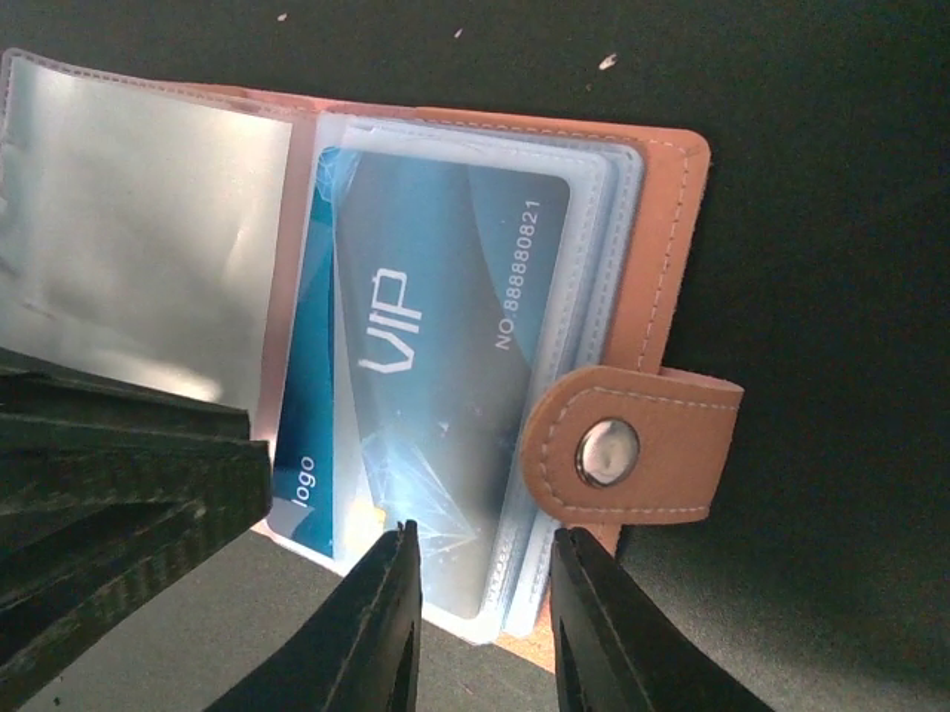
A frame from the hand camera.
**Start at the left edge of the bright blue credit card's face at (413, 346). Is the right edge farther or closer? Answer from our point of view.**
Closer

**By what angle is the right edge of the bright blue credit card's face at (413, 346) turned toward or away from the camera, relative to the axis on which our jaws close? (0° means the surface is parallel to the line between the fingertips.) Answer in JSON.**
{"direction": "toward", "degrees": 20}

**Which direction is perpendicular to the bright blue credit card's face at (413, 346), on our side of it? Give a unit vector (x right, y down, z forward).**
x=-0.35, y=0.06, z=-0.93

